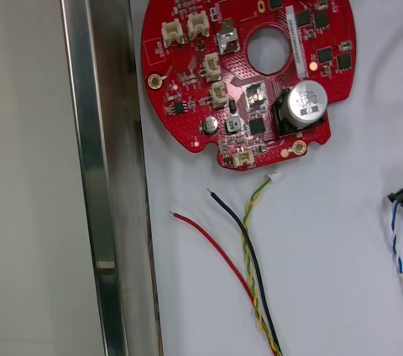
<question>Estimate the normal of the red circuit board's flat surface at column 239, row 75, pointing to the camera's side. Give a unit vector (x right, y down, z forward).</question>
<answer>(0.03, -0.06, -1.00)</answer>
